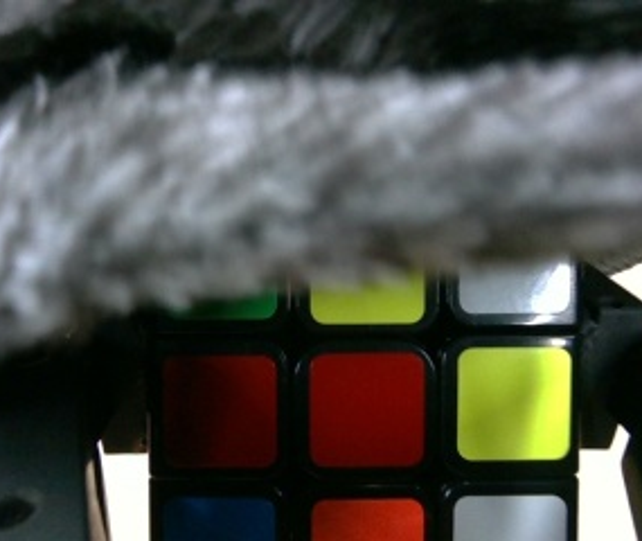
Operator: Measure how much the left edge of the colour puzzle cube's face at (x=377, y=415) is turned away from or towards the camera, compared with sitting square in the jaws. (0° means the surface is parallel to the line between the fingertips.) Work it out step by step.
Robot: Normal (right, down, forward): x=0.00, y=0.02, z=-1.00
Line between the fingertips: x=1.00, y=0.00, z=0.02
Result: 1° away from the camera.
